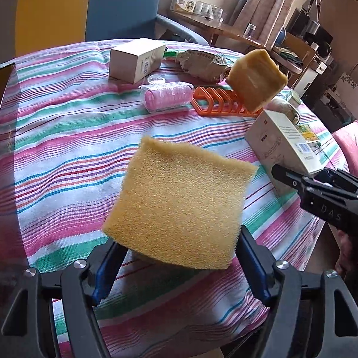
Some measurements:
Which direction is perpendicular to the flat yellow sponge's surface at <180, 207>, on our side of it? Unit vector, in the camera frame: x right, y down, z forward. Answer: [0.15, -0.33, -0.93]
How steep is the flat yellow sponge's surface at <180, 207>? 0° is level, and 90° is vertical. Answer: 15 deg
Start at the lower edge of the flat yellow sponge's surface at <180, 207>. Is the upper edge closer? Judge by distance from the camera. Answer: no
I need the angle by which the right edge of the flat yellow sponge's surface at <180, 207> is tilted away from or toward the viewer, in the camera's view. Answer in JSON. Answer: {"direction": "away", "degrees": 9}
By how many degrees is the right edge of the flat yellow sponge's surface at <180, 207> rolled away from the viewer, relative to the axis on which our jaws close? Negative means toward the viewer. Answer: 8
